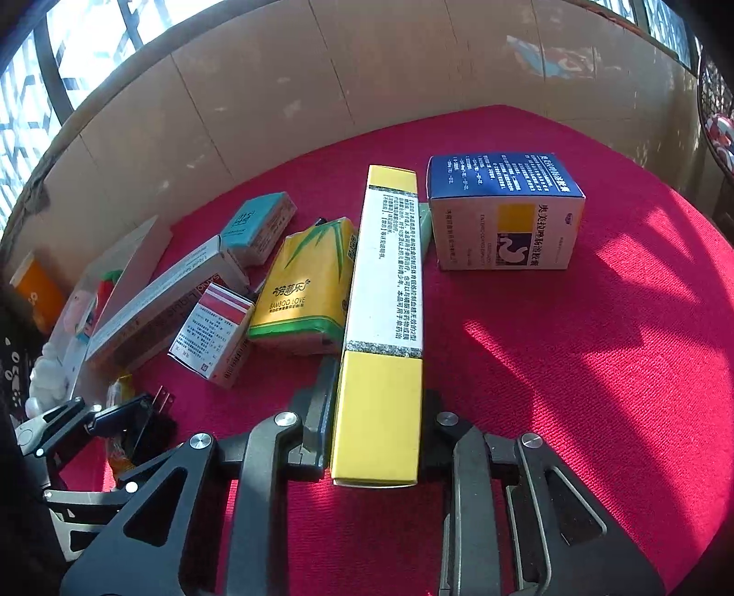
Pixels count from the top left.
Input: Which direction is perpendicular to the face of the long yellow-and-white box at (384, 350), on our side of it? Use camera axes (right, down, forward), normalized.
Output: x=0.05, y=-0.52, z=-0.85
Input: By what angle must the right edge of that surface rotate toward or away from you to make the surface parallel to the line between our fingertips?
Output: turn it toward me by 2 degrees
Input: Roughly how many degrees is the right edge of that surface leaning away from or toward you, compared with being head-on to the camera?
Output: away from me by 7 degrees
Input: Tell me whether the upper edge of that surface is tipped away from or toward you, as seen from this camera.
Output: away from me
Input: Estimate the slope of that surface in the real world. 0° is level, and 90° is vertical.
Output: 20 degrees
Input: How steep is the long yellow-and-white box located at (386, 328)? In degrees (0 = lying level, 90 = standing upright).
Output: 6 degrees
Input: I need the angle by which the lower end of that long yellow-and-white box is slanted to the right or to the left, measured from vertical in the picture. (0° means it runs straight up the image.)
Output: to the left by 3 degrees
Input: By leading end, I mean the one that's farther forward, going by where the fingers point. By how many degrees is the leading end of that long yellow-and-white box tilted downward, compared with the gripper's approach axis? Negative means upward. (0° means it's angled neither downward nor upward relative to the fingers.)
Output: -44
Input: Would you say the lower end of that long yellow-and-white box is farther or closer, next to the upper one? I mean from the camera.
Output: closer
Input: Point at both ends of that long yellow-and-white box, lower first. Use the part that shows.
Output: (374, 488) and (392, 166)
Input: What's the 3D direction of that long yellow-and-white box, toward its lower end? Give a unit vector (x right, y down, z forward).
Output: x=-0.08, y=0.85, z=-0.52
